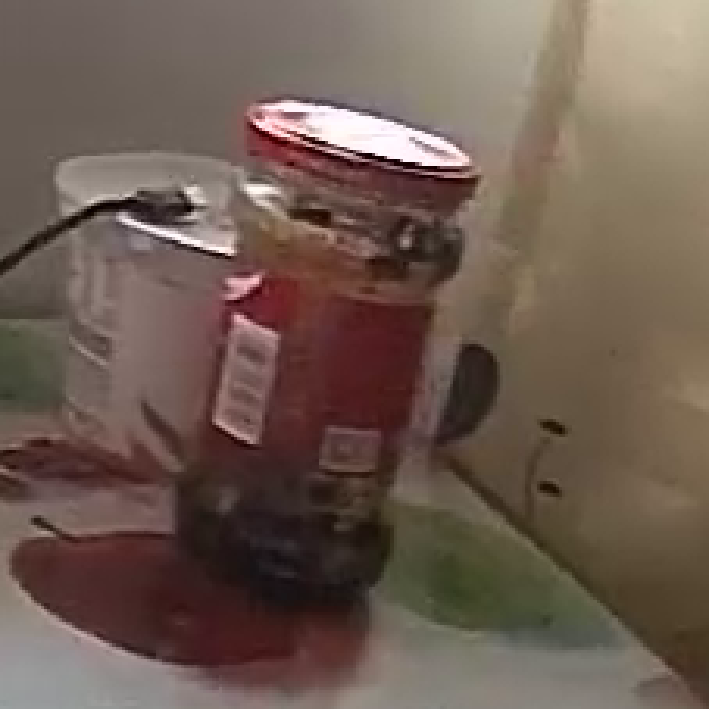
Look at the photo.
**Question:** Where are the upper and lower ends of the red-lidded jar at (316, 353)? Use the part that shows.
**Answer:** (364, 110) and (264, 595)

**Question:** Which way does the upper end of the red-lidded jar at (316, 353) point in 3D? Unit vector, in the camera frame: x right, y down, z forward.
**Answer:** [0.22, -0.93, -0.30]

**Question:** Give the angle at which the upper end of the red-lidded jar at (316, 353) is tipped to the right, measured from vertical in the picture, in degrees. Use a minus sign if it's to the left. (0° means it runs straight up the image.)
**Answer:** 12

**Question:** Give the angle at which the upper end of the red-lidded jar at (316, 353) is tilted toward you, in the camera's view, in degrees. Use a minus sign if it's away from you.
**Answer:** 18

